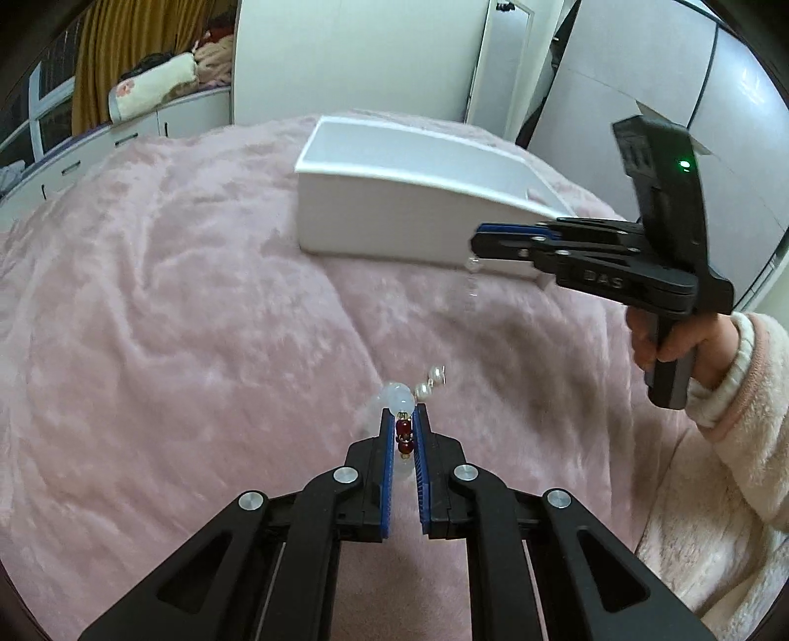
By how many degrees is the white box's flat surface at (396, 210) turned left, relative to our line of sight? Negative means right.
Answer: -4
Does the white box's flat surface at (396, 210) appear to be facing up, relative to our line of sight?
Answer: no
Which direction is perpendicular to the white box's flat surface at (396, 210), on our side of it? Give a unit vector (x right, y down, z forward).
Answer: x=0.05, y=0.85, z=-0.52
